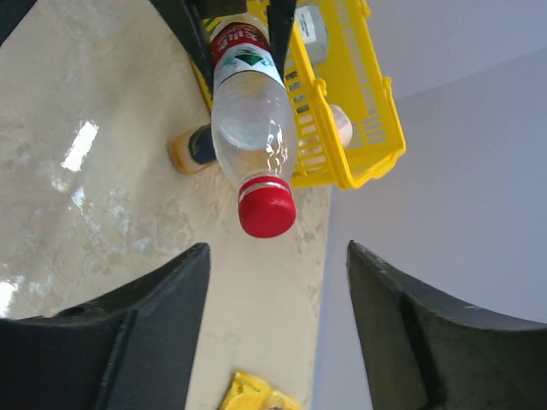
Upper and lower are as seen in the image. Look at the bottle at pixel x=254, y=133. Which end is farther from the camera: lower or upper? the upper end
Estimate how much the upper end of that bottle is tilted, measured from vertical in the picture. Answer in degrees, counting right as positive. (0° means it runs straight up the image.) -11
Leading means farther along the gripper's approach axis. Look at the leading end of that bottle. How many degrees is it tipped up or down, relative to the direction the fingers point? up by 12 degrees
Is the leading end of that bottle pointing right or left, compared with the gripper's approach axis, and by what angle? left by 11 degrees
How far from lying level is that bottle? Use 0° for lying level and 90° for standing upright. 16 degrees
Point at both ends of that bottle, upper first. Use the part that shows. x=232, y=15 and x=274, y=236
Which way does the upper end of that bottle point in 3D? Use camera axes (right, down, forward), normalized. (-0.17, -0.86, 0.48)
